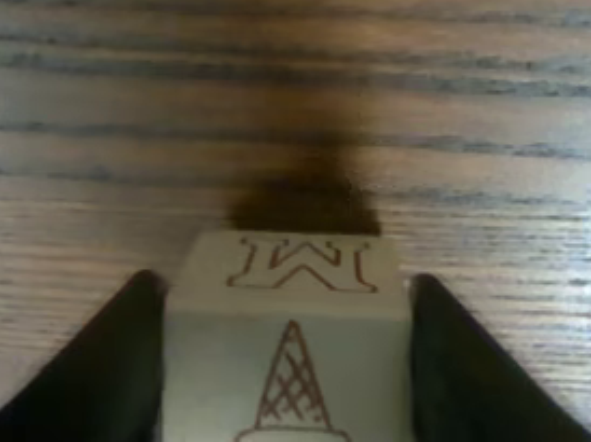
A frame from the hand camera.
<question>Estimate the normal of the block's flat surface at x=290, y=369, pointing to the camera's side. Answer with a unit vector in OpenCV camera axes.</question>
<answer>(-0.05, 0.23, -0.97)</answer>
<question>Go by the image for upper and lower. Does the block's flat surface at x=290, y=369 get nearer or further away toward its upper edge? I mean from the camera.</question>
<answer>Nearer.</answer>
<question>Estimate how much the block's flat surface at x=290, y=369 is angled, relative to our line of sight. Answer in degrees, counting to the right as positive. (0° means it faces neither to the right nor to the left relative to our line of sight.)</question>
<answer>-4</answer>
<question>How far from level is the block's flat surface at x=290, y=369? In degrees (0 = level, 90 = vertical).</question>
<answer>20°.</answer>
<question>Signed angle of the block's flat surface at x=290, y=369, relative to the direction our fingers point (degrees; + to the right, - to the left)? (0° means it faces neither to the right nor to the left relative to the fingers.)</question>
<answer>-4</answer>
